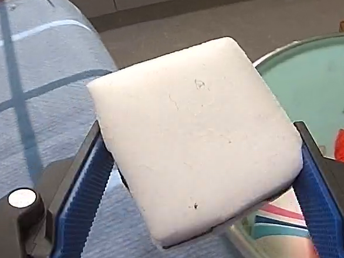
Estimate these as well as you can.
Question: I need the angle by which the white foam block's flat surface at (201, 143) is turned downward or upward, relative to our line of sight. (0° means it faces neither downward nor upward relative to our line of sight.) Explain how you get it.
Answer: Normal (right, down, forward): [-0.02, -0.43, -0.90]
Result: upward by 23 deg

